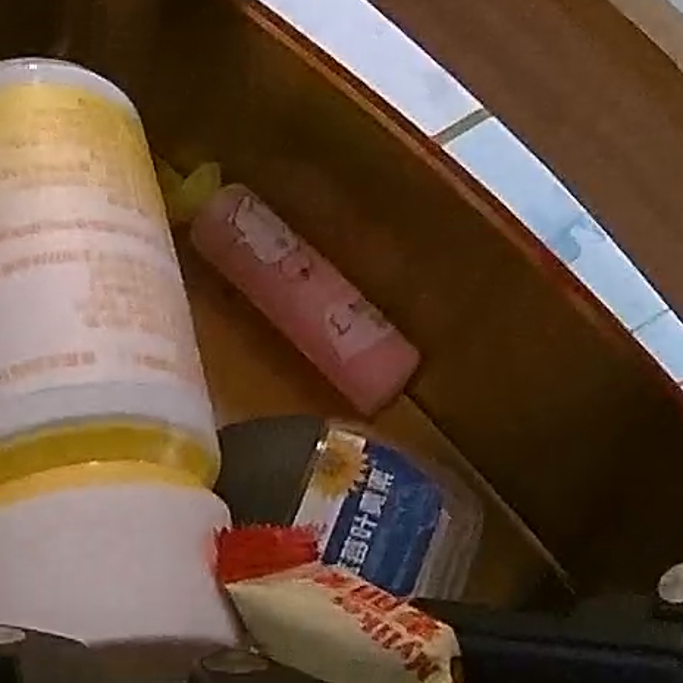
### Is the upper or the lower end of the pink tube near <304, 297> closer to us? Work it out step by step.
Ends: lower <397, 395>; upper <208, 200>
Axis, upper to lower (right, down, forward): x=0.69, y=0.70, z=-0.16
Result: Lower.

